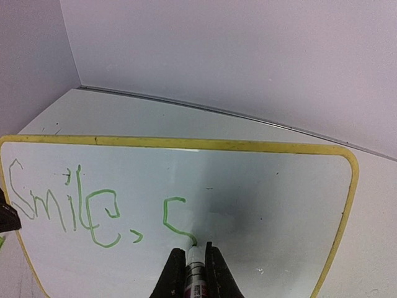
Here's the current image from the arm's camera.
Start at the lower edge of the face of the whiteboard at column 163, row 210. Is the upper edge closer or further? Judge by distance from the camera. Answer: Closer
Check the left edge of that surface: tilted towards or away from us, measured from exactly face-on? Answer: Away from us
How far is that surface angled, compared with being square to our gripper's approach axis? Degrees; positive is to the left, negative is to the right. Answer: 8
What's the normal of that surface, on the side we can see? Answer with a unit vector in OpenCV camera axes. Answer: x=-0.11, y=0.10, z=-0.99
